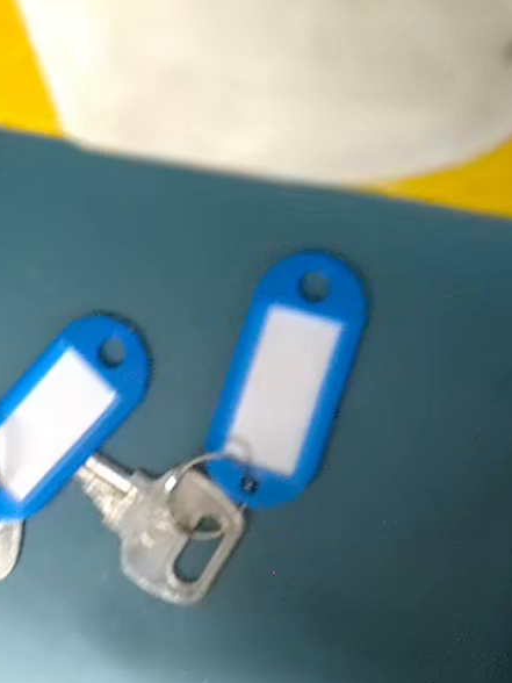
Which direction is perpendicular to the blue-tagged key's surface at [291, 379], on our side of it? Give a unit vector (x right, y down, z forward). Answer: [-0.01, -0.12, -0.99]
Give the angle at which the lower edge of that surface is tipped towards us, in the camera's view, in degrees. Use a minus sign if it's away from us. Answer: 5
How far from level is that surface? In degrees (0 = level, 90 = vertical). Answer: 8°
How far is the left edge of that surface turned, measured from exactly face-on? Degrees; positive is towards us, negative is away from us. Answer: 2
